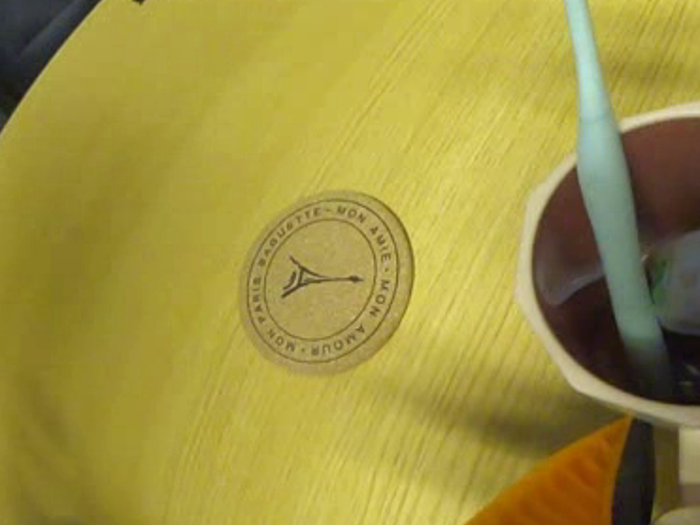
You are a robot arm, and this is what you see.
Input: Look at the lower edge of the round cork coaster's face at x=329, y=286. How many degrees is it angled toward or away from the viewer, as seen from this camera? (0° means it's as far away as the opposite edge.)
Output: 22 degrees toward the viewer
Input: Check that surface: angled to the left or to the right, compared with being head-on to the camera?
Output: To the left
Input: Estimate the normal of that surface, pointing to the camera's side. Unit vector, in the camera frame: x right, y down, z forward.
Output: [-0.50, -0.36, -0.79]
